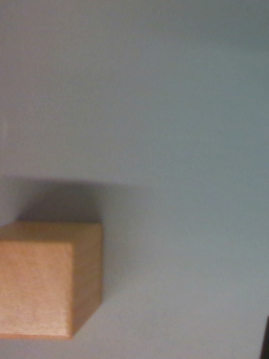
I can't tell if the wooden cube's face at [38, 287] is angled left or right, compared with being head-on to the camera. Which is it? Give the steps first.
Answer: Normal (right, down, forward): (-0.19, 0.11, -0.97)
Result: left
